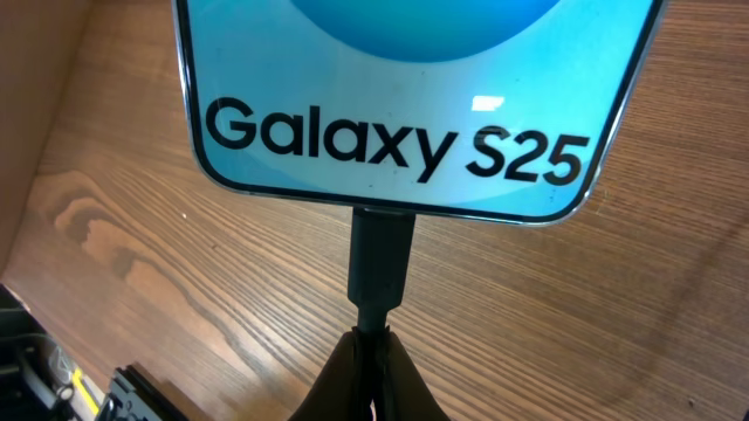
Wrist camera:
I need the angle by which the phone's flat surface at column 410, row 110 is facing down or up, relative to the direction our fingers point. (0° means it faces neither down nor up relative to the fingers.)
0°
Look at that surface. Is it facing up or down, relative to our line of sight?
down
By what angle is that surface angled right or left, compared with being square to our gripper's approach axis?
left by 4°
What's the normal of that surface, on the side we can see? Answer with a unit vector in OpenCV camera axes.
x=-0.06, y=0.42, z=-0.90
